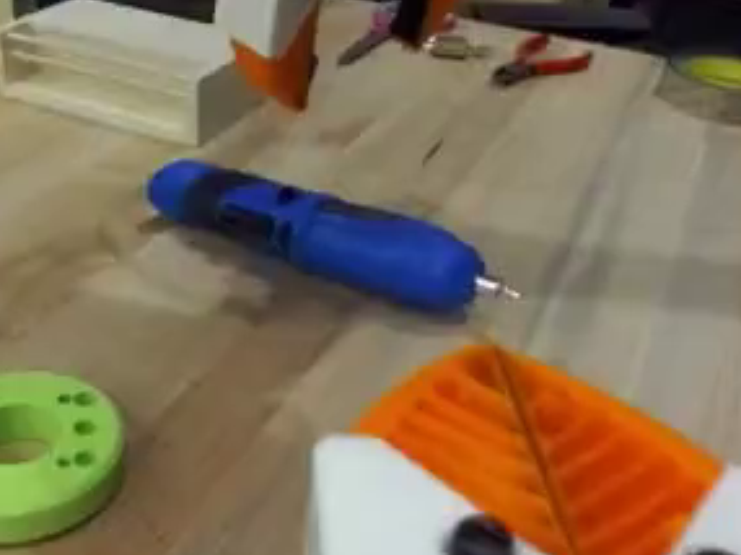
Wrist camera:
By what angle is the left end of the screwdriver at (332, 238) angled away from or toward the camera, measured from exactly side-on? 25° away from the camera
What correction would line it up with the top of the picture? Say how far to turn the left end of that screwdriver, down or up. turn it 18° down
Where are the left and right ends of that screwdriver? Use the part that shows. (150, 179) and (517, 298)
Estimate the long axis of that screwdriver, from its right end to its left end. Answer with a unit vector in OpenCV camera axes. x=-0.88, y=-0.30, z=0.35
